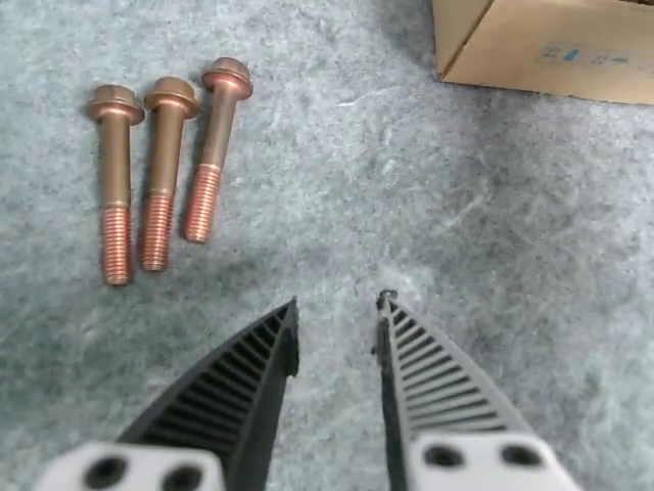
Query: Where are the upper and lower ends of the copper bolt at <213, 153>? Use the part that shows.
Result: <233, 59> and <194, 242>
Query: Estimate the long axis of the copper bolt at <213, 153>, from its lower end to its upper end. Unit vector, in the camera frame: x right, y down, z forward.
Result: (0.14, -0.96, 0.23)
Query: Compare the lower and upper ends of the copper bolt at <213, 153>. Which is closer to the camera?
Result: Lower.
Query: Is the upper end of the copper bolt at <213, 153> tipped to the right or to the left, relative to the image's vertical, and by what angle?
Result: 12° right.
